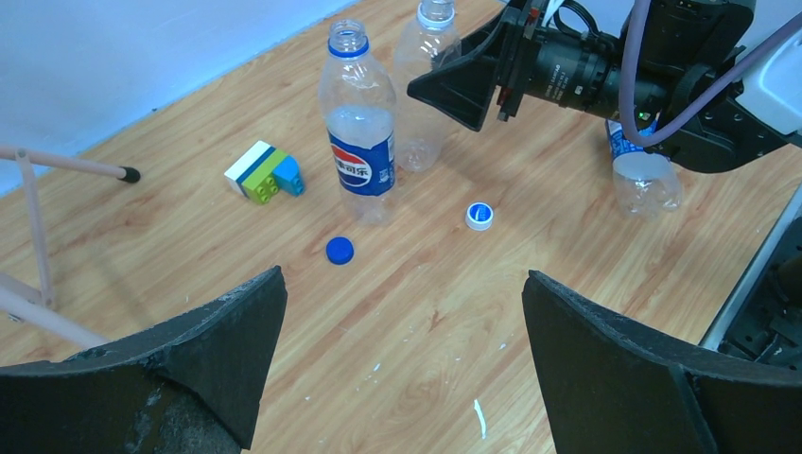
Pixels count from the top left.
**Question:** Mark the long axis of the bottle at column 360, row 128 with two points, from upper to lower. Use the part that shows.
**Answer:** column 344, row 20 and column 375, row 225

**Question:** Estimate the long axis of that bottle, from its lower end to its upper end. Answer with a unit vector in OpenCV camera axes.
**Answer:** (-0.05, -0.62, -0.78)

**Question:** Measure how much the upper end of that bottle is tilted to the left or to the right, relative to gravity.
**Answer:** 0°

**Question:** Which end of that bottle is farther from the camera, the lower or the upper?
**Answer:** Lower

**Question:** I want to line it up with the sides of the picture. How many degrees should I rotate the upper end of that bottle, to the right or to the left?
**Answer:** Turn it 9° right

